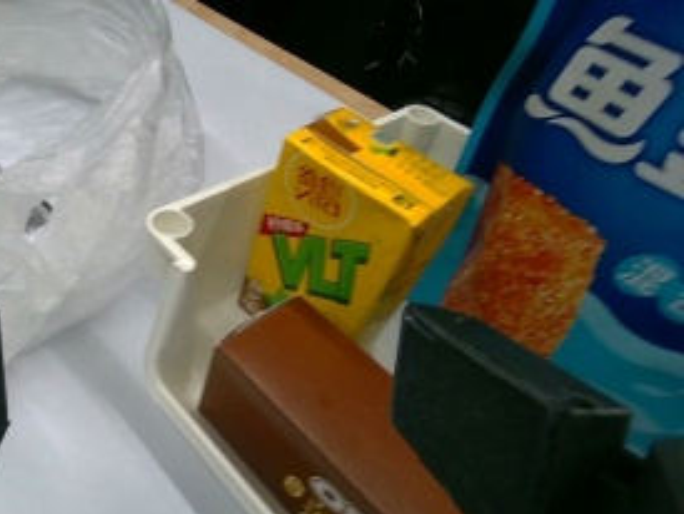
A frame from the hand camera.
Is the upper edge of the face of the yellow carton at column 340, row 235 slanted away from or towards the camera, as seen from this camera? towards
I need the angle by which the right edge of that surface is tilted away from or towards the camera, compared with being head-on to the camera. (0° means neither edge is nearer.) towards by 39 deg
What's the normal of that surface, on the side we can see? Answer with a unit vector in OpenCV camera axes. [-0.57, 0.43, -0.70]
